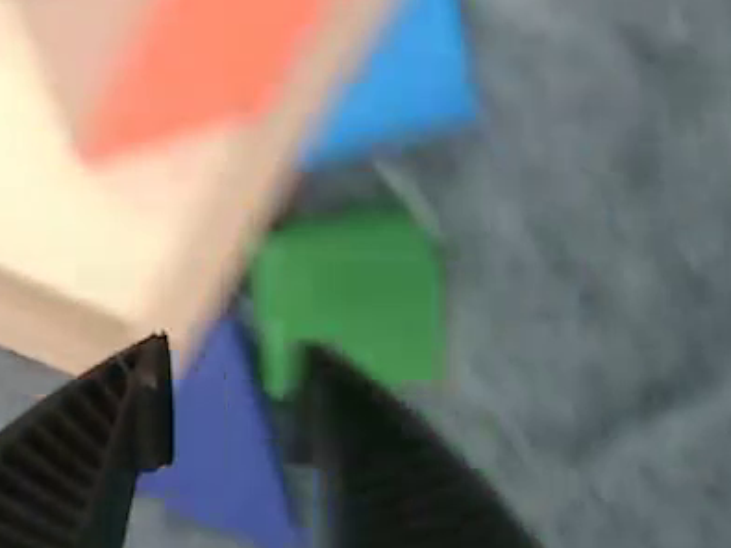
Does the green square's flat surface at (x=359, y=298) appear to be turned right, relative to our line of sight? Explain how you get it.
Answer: Normal (right, down, forward): (0.19, 0.36, -0.91)
Result: yes
